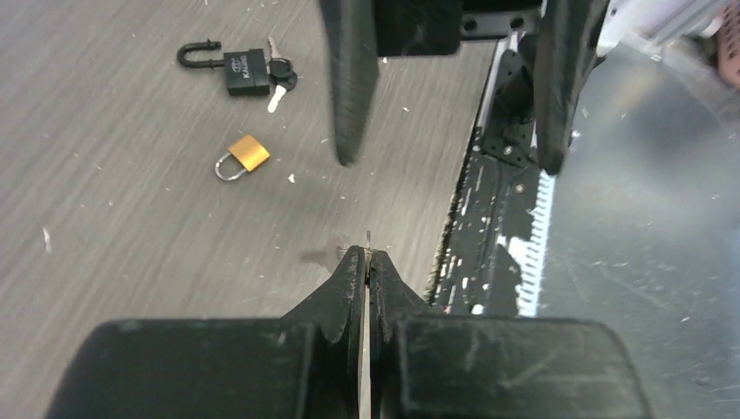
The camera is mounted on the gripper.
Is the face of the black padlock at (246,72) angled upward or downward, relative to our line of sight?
upward
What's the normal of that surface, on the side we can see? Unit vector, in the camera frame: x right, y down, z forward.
x=0.15, y=-0.28, z=-0.95
